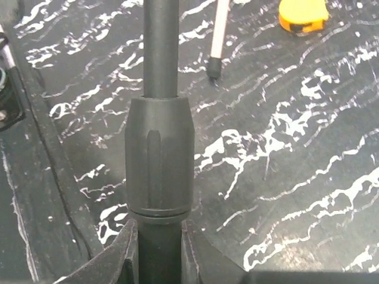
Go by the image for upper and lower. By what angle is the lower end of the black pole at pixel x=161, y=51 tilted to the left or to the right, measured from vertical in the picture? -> 0 deg.
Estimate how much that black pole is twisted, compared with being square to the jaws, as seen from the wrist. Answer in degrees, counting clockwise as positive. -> 1
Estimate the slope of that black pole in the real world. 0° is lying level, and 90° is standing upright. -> 32 deg.
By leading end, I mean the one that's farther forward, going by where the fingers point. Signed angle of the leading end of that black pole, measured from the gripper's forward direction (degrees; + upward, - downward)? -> 51
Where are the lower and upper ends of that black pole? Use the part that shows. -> x=161, y=97 and x=162, y=0
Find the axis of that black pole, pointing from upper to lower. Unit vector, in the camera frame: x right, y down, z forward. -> (-0.02, 1.00, 0.07)
